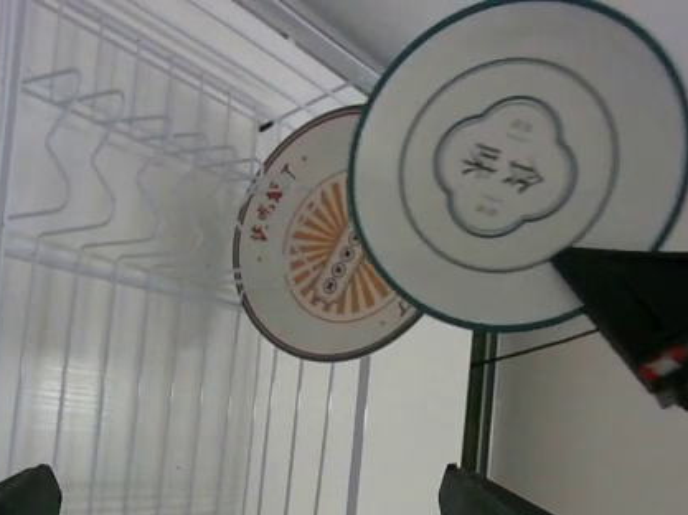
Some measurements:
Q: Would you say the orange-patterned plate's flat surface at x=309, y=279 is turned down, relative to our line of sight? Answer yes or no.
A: no
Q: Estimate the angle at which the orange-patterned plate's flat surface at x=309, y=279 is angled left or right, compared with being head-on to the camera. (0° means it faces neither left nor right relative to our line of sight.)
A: left by 23°
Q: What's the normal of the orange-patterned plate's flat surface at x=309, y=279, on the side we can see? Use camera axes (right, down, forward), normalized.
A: (-0.33, -0.30, -0.89)
